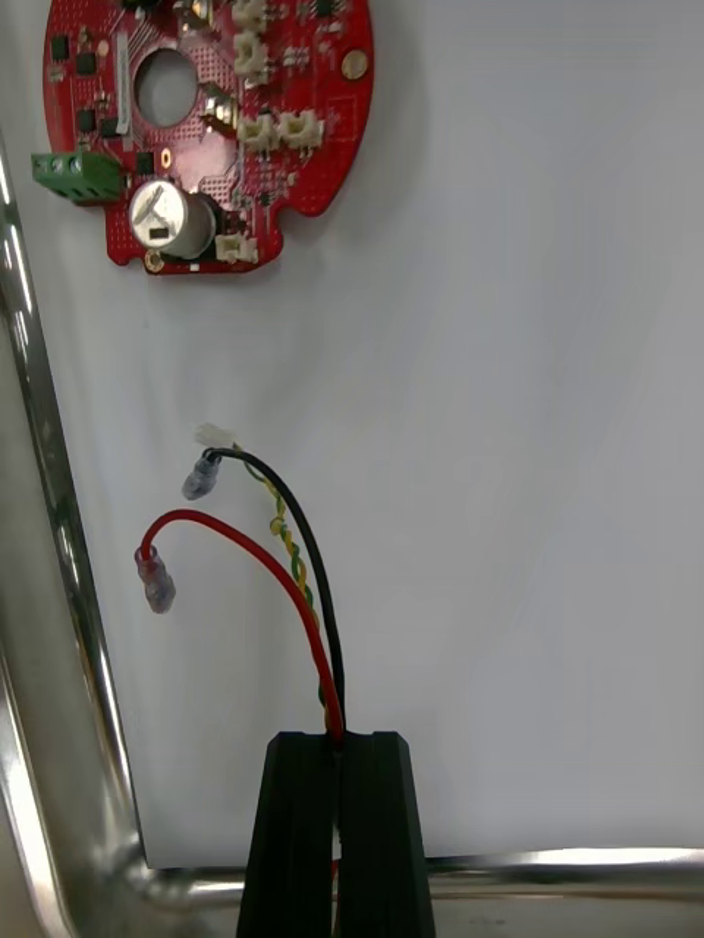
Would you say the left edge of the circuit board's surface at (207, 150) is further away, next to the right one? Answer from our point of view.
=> yes
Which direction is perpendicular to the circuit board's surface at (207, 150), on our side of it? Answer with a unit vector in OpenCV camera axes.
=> (-0.25, 0.18, -0.95)
